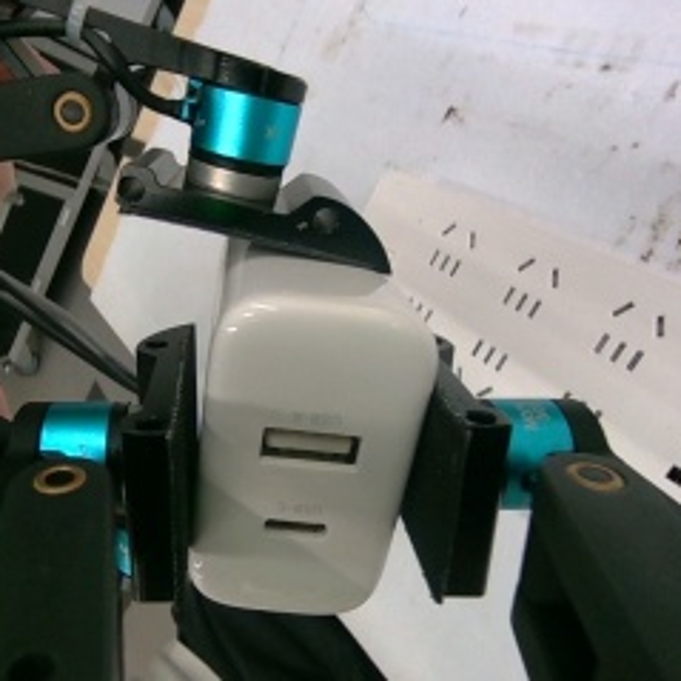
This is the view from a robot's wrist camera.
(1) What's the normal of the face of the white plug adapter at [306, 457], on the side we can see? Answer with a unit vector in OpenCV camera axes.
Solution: (0.19, 0.35, -0.92)
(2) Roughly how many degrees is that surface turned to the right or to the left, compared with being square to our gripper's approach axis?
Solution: 1 degree right.
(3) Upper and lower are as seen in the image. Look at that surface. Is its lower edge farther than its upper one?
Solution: Yes.
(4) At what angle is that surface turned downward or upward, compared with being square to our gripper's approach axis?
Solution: 2 degrees down.
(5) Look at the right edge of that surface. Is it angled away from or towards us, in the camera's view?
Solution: Away.
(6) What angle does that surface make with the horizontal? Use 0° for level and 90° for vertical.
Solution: 59 degrees.
